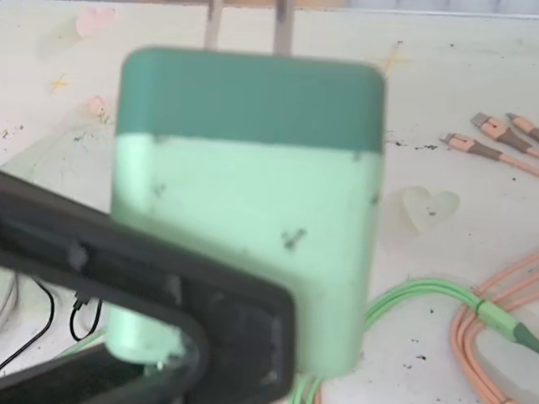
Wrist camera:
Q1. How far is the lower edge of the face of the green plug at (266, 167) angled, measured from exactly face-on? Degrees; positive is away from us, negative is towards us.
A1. -6

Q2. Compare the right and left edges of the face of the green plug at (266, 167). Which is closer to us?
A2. Left.

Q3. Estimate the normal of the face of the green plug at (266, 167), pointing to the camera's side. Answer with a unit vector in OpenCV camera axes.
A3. (0.26, -0.04, -0.96)

